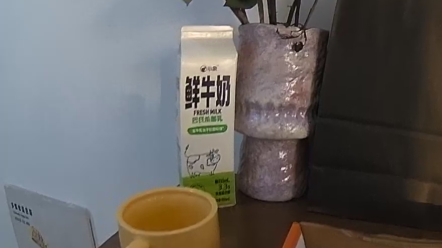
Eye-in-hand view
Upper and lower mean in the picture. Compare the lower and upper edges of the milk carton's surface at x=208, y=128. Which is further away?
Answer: lower
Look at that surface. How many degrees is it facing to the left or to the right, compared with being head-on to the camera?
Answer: right by 10 degrees
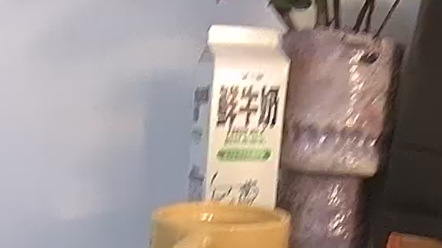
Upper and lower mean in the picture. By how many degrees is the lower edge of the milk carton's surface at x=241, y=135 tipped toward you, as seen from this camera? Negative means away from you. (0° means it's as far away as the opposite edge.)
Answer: -3
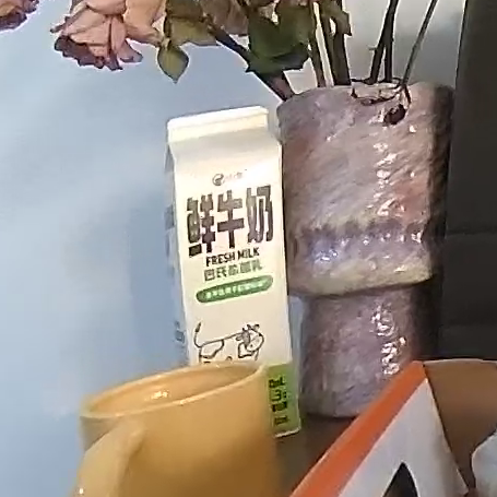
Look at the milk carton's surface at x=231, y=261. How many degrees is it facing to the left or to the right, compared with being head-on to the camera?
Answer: right by 11 degrees
